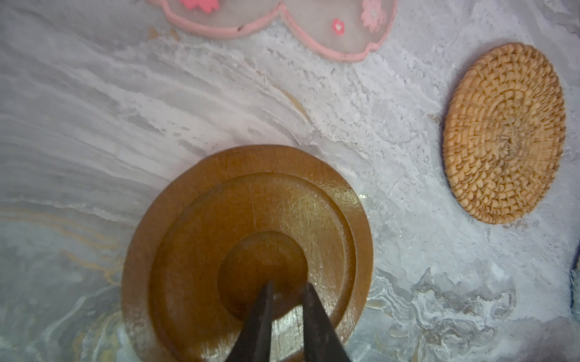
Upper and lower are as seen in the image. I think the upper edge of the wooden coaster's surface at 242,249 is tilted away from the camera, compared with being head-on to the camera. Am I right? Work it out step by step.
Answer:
Normal (right, down, forward): x=0.25, y=0.13, z=-0.96
Result: no
